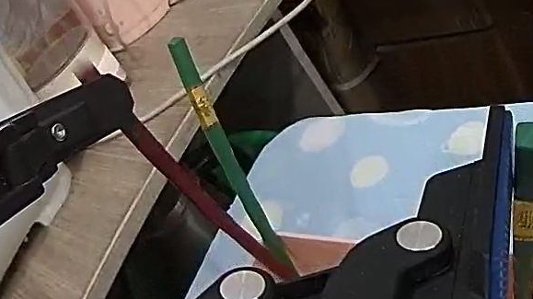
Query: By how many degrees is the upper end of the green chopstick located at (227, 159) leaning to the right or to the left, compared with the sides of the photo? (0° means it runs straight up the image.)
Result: left by 27°
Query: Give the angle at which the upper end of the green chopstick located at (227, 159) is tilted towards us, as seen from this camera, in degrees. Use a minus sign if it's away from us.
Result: 19
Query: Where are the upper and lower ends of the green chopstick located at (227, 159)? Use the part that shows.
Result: (173, 38) and (292, 274)
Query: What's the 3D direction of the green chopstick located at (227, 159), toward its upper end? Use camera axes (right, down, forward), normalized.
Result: [-0.41, -0.85, -0.32]
